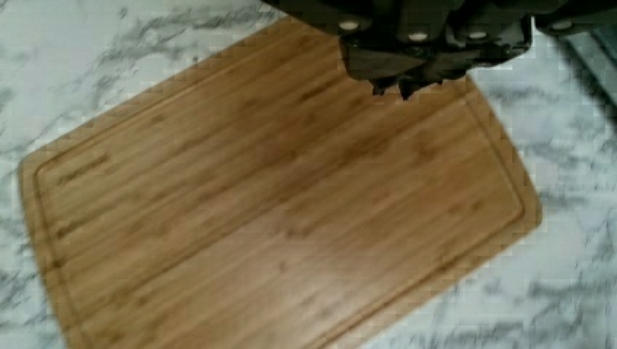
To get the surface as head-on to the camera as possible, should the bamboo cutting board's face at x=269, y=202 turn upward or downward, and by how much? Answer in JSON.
{"turn": "down", "degrees": 10}
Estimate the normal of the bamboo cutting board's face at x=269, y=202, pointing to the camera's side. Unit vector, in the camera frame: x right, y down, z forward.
[-0.01, -0.24, -0.97]
